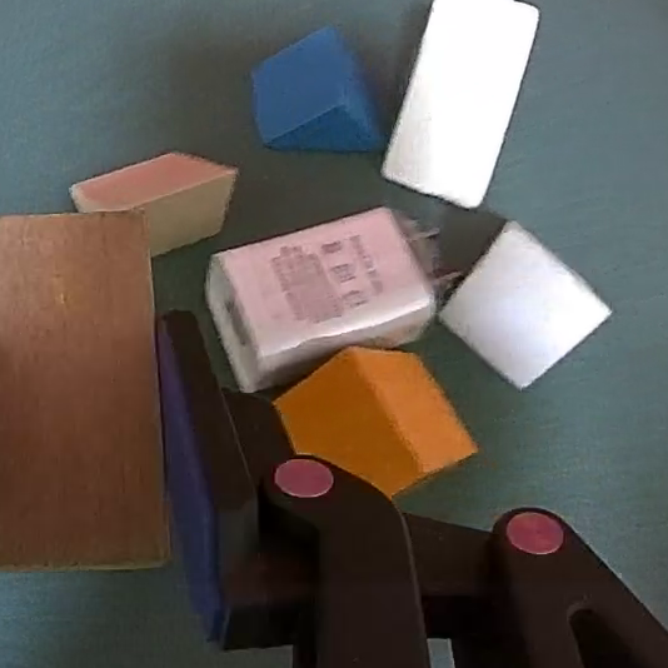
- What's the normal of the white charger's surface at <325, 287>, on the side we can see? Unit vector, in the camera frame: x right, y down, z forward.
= [0.23, -0.42, -0.88]
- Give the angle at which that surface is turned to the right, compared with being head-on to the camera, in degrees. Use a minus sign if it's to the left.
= 14
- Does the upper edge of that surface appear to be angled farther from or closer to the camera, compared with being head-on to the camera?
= farther
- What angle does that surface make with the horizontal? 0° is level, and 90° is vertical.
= 2 deg
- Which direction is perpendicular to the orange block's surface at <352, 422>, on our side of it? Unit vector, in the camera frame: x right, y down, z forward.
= [-0.39, -0.07, -0.92]
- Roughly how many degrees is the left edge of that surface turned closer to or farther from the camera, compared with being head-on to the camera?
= farther by 22 deg
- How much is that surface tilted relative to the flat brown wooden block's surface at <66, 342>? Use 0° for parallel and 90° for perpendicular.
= 44 deg
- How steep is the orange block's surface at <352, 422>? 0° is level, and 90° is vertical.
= 44 deg
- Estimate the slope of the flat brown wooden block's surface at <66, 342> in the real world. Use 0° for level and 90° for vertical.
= 5 deg
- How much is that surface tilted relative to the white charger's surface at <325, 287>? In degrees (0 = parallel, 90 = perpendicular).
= 4 deg
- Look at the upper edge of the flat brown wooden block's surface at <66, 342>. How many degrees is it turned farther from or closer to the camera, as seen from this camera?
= farther by 21 deg
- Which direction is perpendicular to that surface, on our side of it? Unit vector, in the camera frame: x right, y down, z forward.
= [0.29, -0.37, -0.88]
